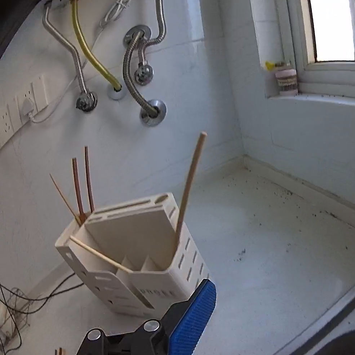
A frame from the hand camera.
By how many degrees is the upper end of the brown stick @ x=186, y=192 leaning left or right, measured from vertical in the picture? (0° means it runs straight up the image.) Right by 14°.
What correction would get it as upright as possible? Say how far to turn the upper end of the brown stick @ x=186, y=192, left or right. Turn it left by 34°.
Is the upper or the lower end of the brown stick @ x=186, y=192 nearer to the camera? The upper end.
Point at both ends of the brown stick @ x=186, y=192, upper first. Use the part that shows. x=204, y=132 and x=174, y=253
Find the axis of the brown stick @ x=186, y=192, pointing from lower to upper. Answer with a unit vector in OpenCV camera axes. x=0.22, y=-0.94, z=-0.27
